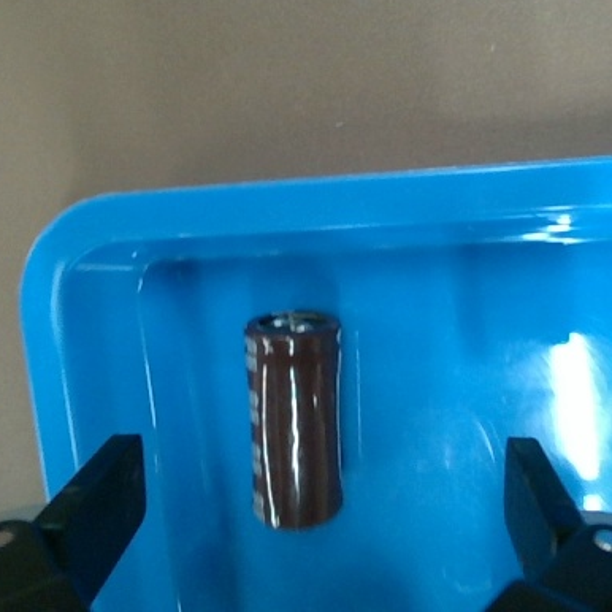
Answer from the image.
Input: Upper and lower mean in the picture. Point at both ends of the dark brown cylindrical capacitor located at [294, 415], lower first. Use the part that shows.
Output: [297, 528] and [292, 311]
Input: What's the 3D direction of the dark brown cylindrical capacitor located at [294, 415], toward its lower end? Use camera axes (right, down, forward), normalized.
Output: [0.02, 0.97, 0.22]
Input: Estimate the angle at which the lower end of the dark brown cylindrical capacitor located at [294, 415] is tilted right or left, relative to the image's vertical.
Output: right by 1°
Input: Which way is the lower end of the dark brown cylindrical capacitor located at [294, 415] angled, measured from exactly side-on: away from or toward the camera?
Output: away
